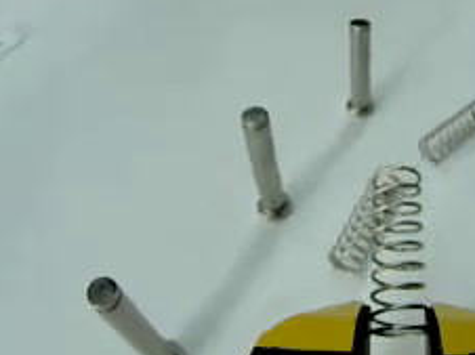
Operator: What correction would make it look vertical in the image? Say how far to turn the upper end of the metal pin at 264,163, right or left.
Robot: turn it 12° right
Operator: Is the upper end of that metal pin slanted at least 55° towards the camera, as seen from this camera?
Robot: nope
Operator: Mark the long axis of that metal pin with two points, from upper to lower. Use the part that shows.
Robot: 252,107 and 277,218
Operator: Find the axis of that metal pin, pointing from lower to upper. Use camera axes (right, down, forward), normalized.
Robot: x=-0.19, y=-0.68, z=-0.71
